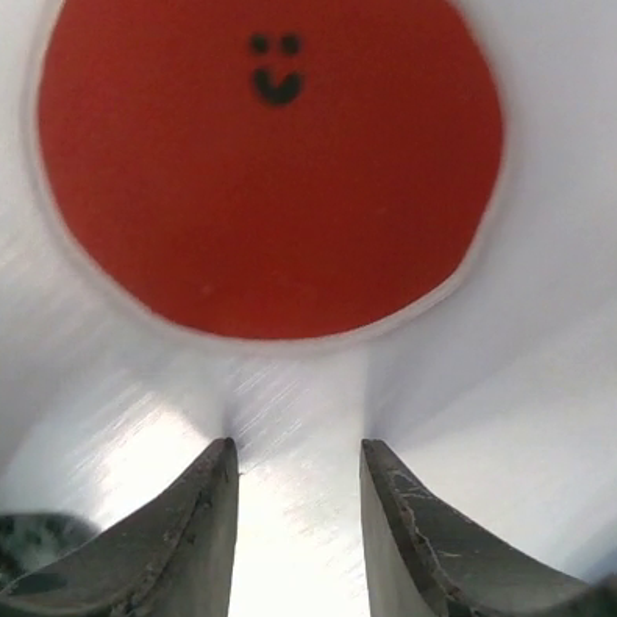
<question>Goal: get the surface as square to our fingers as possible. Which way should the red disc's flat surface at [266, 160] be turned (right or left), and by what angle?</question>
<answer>Turn it left by 3 degrees</answer>
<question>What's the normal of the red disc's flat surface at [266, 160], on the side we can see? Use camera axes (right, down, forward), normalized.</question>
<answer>[0.05, 0.33, -0.94]</answer>
